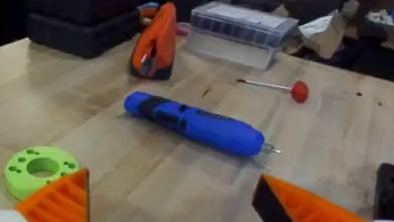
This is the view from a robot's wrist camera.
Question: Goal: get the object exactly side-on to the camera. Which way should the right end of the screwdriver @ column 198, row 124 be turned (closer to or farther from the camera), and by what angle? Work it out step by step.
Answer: Ends: right column 280, row 153; left column 125, row 98
Axis, left to right (right, down, forward): [0.91, 0.34, -0.25]
Result: Turn it farther from the camera by 14 degrees.

